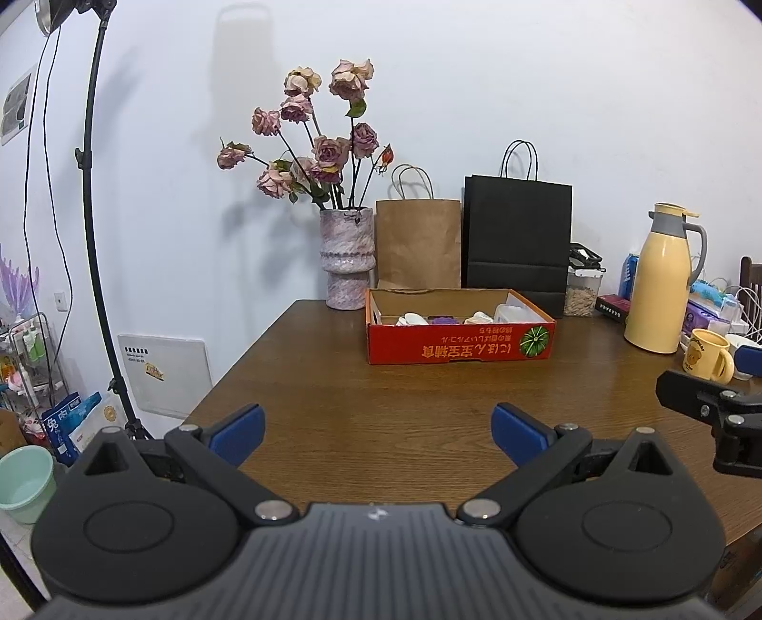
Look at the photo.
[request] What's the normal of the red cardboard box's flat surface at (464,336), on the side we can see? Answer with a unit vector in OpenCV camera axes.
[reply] (0.04, 0.36, -0.93)
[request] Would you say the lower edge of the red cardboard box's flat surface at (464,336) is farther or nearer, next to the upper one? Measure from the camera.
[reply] Farther.
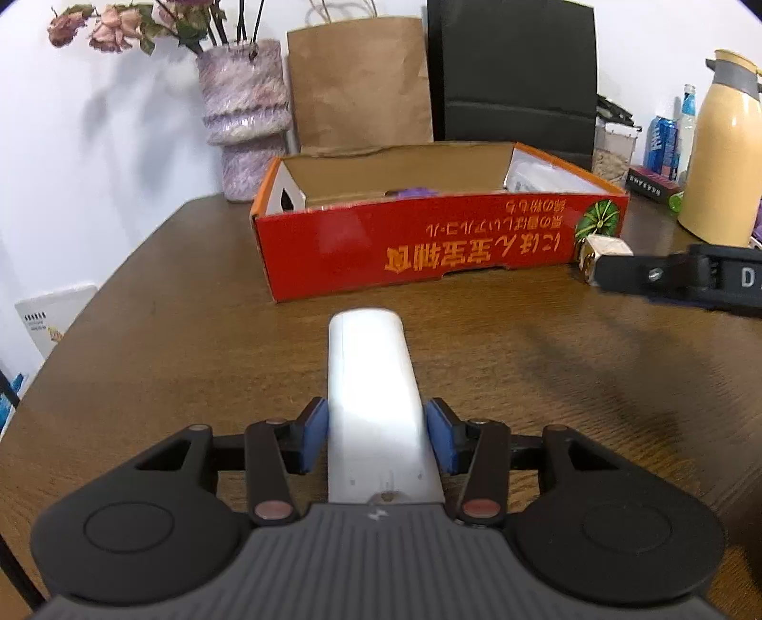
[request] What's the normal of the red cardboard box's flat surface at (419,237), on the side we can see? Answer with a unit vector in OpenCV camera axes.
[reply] (0.20, 0.61, -0.76)
